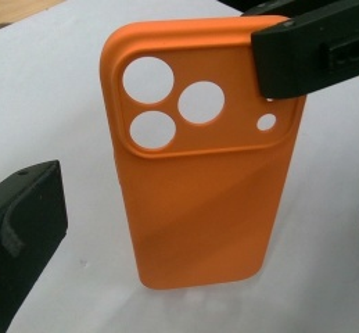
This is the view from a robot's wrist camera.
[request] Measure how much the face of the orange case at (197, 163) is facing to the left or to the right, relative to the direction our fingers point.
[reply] 8 degrees to the right
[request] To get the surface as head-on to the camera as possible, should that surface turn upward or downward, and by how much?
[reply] Turn it 39 degrees upward
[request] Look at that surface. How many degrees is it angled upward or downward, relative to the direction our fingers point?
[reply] 20 degrees downward
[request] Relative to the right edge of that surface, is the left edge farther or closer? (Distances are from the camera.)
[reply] Closer
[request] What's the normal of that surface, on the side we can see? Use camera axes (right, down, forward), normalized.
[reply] [0.13, 0.62, -0.77]
